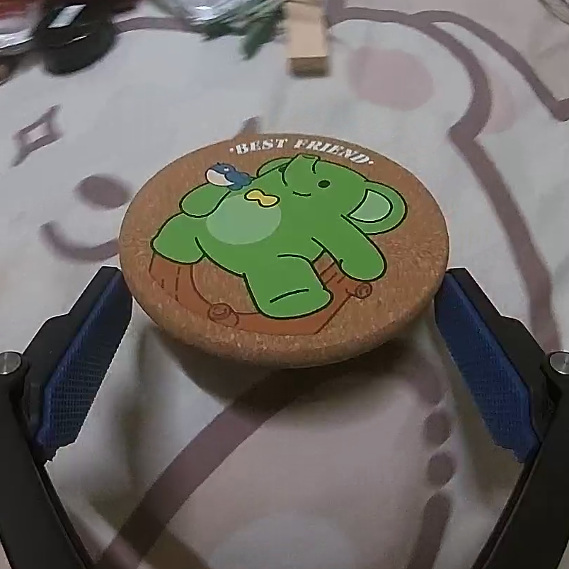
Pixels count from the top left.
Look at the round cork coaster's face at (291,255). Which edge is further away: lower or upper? the upper edge
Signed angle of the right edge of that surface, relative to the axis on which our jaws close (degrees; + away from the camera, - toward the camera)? 0
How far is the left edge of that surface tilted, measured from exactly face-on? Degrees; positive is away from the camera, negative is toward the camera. -1
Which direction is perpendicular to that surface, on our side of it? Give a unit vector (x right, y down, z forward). [0.00, -0.53, -0.85]
